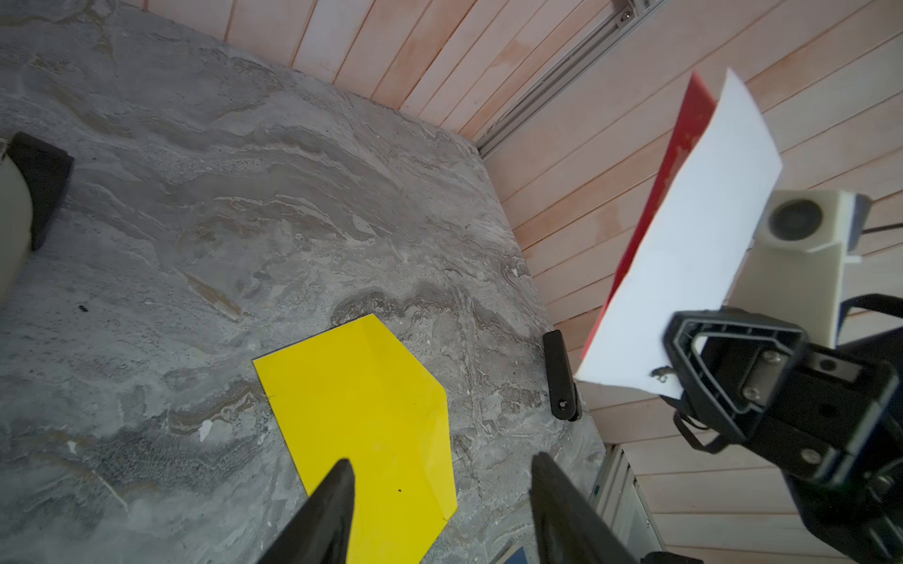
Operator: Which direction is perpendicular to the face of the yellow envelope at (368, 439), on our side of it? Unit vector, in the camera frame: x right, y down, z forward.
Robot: x=0.69, y=-0.40, z=-0.60
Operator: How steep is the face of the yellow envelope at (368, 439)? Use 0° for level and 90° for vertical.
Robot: 1 deg
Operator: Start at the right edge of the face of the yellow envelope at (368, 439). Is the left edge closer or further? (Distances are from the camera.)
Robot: closer
